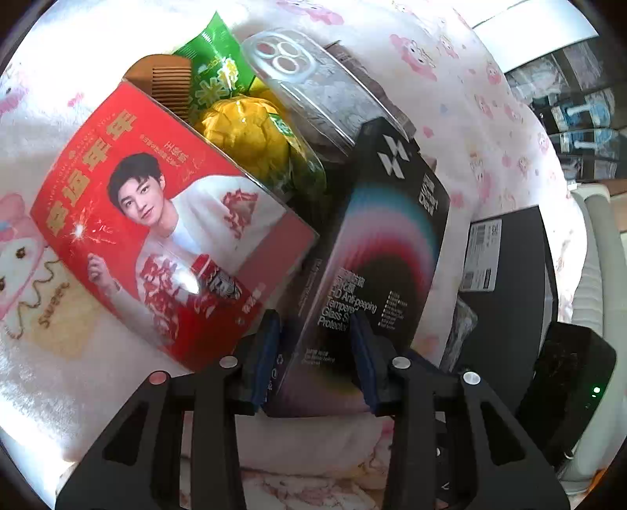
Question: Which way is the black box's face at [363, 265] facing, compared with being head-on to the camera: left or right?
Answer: Right

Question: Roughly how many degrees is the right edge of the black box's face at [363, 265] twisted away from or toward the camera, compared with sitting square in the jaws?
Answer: 29° away from the camera

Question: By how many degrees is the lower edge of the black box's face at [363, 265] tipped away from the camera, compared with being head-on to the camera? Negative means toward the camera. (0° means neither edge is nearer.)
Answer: 7

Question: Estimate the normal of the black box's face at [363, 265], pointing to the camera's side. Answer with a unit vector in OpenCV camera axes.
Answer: x=0.50, y=0.06, z=-0.86

